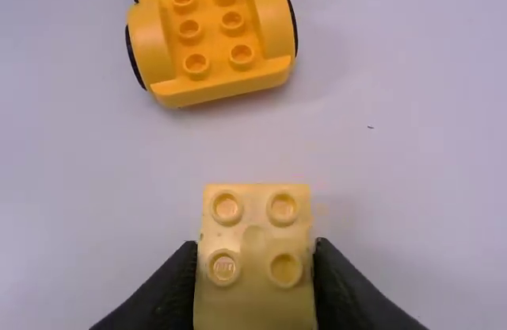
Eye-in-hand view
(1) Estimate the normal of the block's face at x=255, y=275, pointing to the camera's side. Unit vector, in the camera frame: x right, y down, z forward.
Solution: [-0.01, -0.25, -0.97]
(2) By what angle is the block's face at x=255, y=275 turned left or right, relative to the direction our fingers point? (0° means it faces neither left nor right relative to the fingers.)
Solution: 0 degrees
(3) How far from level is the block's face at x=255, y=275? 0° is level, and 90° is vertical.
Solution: 5 degrees
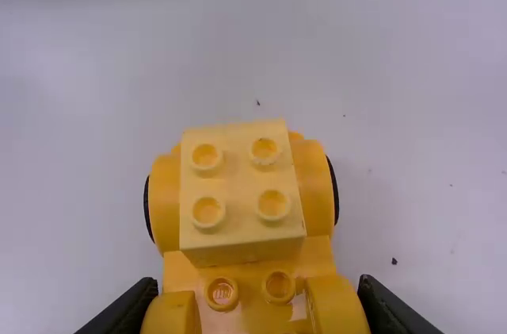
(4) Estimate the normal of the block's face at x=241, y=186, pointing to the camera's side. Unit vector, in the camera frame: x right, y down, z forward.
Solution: [-0.05, -0.47, -0.88]
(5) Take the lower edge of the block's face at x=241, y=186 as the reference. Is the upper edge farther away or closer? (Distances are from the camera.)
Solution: Farther away
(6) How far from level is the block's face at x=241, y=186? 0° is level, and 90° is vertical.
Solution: 4 degrees
